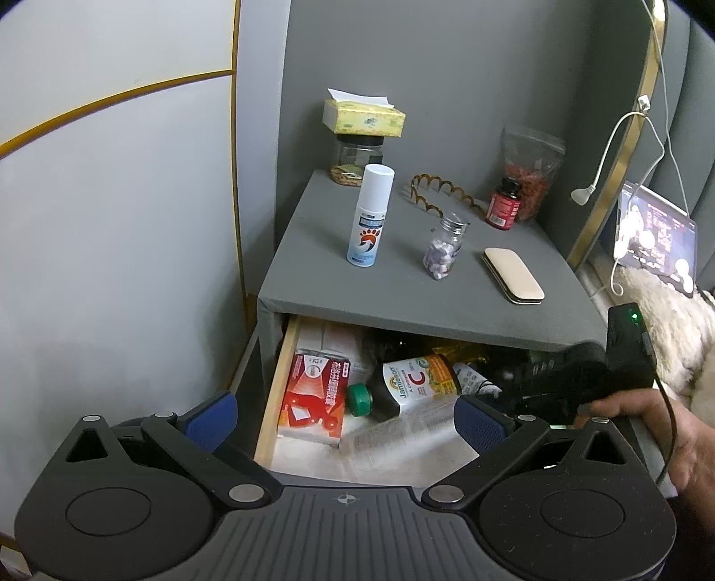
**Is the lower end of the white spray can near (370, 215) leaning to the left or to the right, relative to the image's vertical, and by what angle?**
11 deg left

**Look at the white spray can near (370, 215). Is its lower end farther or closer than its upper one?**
farther

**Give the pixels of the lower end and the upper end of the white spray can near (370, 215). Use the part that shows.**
(359, 267) and (380, 164)

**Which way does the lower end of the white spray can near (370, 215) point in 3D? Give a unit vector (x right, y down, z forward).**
x=-0.16, y=0.79, z=0.59

